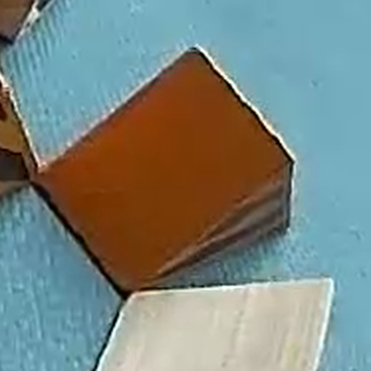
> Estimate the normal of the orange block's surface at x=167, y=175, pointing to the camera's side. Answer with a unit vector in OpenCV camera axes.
x=-0.03, y=-0.31, z=-0.95
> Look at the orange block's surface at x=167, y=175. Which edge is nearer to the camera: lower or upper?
the lower edge
